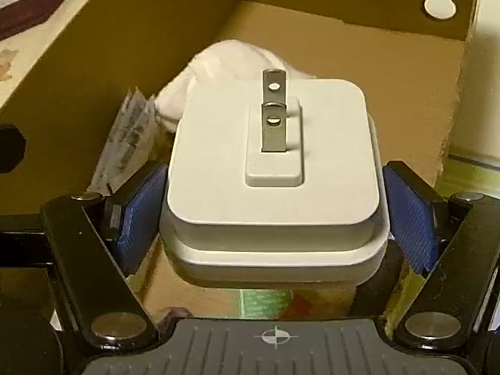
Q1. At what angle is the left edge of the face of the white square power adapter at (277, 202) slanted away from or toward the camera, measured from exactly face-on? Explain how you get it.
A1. Normal (right, down, forward): [-0.06, -0.60, -0.80]
Result: away from the camera by 2 degrees

